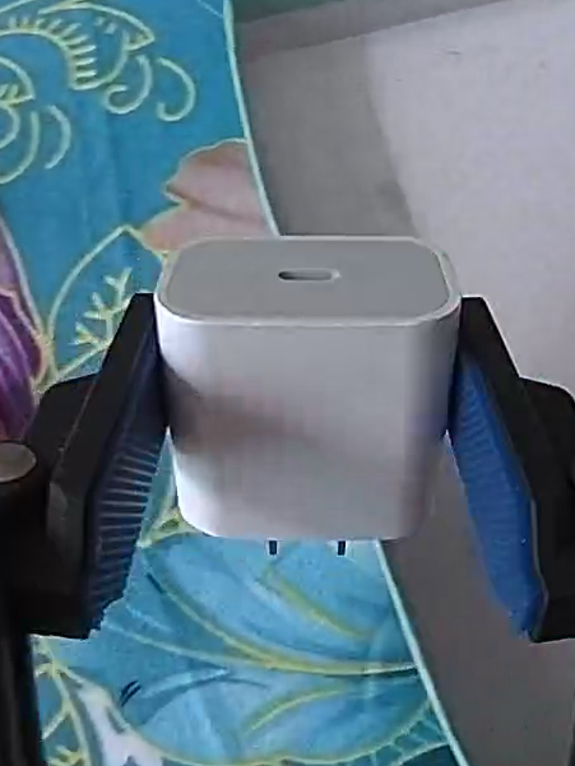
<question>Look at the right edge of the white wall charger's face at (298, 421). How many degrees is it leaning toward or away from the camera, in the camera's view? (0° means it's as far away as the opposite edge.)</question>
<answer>3° toward the camera</answer>
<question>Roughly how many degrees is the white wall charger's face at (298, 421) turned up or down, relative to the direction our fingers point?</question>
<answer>2° down</answer>
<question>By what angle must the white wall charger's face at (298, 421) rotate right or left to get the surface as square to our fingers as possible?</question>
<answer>turn it 3° right</answer>
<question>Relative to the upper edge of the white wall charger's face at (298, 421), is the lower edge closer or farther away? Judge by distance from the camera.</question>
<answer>farther away</answer>
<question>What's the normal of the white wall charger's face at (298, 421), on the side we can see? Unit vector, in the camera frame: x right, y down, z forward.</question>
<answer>x=-0.06, y=0.60, z=-0.80</answer>
